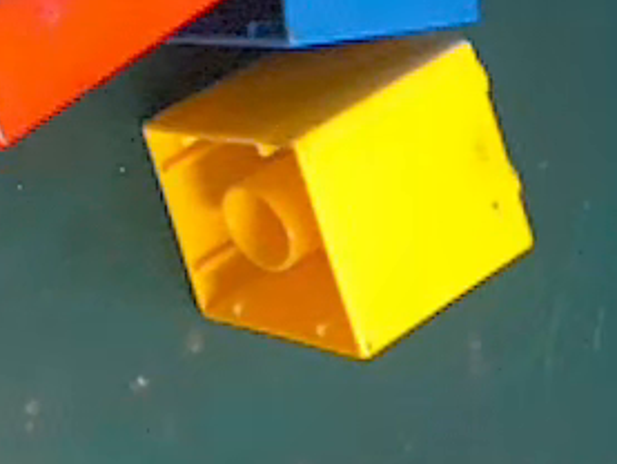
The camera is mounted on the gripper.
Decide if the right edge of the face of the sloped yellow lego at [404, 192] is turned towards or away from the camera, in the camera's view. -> Away
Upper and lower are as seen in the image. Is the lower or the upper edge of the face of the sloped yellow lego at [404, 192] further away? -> Lower
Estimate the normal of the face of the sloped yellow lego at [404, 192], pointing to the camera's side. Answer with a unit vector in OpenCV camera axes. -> x=0.72, y=0.14, z=-0.68
